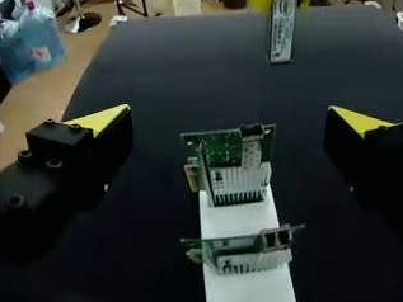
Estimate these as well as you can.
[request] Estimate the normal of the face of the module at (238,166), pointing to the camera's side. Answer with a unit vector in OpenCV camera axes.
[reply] [0.03, 0.81, -0.58]
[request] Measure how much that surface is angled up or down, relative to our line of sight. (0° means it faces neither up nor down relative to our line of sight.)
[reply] 58 degrees down
